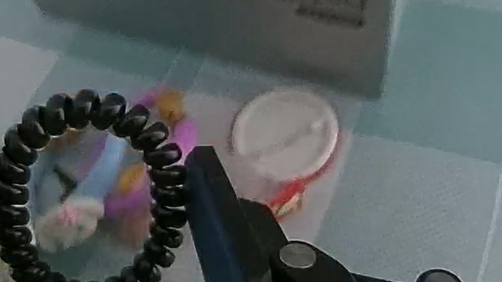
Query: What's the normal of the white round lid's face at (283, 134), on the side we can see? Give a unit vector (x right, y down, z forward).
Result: (-0.14, -0.46, -0.87)
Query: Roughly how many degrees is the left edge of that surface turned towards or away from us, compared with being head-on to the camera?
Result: Away by 6°.
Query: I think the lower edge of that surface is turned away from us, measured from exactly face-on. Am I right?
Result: No.
